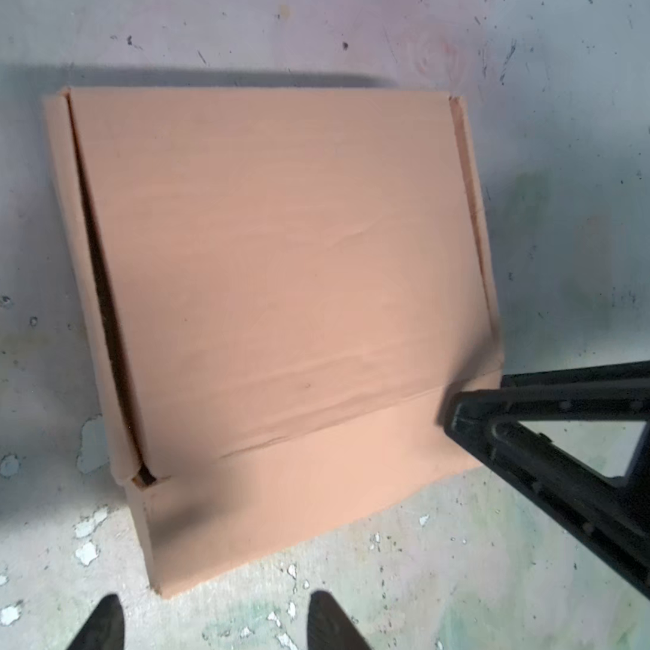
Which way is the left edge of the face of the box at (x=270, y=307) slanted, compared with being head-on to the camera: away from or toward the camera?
Toward the camera
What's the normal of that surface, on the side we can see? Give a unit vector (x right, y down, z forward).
[0.57, -0.13, -0.81]
